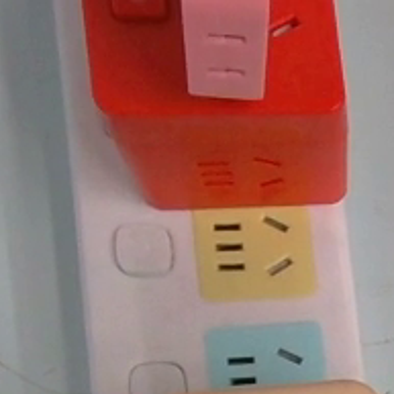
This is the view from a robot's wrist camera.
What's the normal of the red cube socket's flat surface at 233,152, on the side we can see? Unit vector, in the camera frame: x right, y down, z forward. x=0.06, y=0.92, z=-0.39
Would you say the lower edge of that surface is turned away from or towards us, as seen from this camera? away from us
